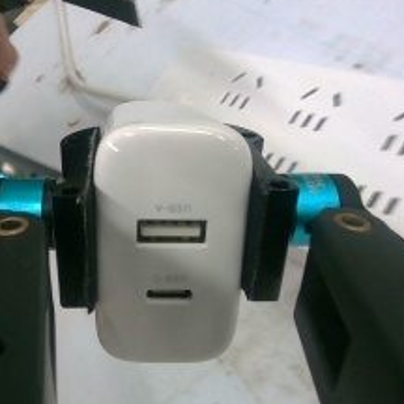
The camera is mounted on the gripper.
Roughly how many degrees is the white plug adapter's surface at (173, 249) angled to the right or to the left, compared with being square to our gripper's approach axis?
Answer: To the left by 1°
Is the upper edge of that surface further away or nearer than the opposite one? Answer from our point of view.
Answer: Nearer
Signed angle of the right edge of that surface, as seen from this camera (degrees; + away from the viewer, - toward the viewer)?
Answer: 6
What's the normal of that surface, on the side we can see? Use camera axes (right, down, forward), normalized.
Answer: [0.16, 0.33, -0.93]
